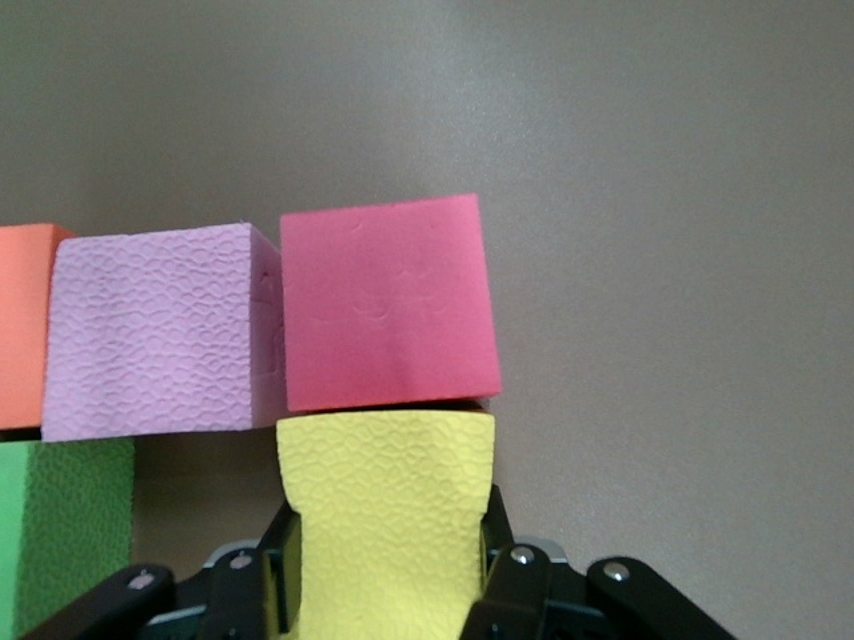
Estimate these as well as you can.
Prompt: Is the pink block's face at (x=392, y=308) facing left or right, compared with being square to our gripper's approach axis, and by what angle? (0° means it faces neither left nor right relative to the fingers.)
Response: Left by 3 deg

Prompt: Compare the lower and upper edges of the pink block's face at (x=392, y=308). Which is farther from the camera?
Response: Upper

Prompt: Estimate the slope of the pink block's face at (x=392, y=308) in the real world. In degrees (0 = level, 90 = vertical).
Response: 0 deg

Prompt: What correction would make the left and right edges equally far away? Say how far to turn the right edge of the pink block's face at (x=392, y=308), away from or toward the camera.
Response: Turn it away from the camera by 7 deg

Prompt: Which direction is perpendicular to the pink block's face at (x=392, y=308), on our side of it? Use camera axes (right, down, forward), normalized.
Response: (-0.05, -0.19, -0.98)

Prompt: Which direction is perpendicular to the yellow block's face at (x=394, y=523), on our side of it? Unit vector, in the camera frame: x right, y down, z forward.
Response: (-0.02, -0.08, -1.00)

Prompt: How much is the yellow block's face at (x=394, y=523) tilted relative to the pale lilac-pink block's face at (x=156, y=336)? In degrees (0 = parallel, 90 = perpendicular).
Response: 6 deg

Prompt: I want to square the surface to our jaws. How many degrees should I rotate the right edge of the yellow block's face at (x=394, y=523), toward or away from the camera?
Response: Turn it away from the camera by 1 deg

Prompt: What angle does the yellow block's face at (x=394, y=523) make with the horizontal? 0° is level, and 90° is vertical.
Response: 6 deg

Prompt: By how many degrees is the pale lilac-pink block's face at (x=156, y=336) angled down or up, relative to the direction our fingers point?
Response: Up by 17 deg

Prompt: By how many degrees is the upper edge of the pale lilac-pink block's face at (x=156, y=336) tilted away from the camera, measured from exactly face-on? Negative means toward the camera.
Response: 10

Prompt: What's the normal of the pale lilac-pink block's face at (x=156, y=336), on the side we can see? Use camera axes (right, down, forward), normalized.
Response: (-0.05, -0.18, -0.98)

